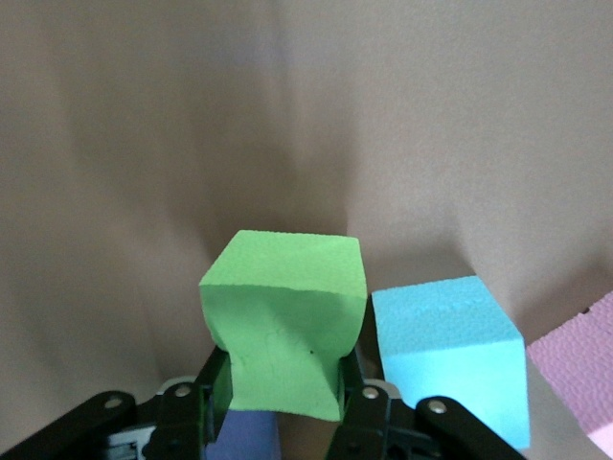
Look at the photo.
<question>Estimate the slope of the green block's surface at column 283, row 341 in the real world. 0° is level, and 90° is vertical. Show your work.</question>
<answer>Normal (right, down, forward): [-0.07, 0.34, -0.94]
Up: [-0.08, 0.32, -0.94]
Result: 1 deg</answer>
